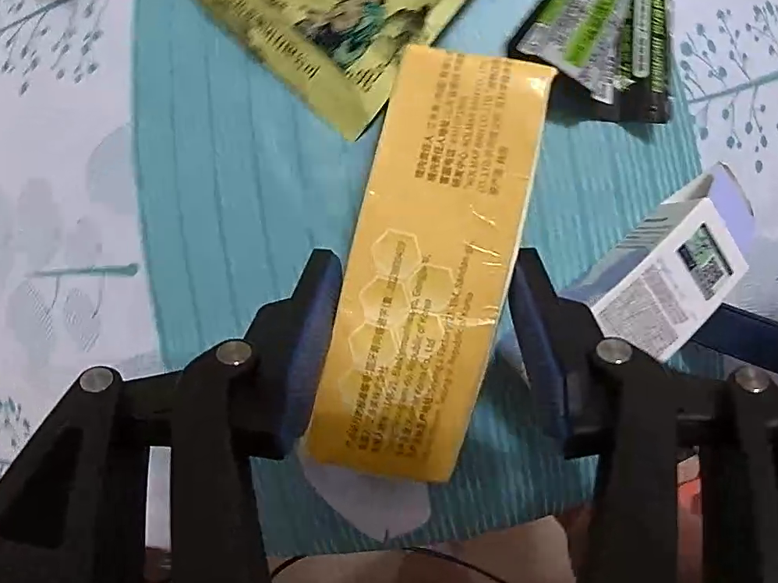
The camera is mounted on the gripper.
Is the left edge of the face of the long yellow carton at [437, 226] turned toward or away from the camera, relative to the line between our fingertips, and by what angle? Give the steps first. Normal (right, down, forward): x=-0.12, y=0.09, z=-0.99
Line between the fingertips: x=1.00, y=0.01, z=-0.06
Result: away from the camera by 3°
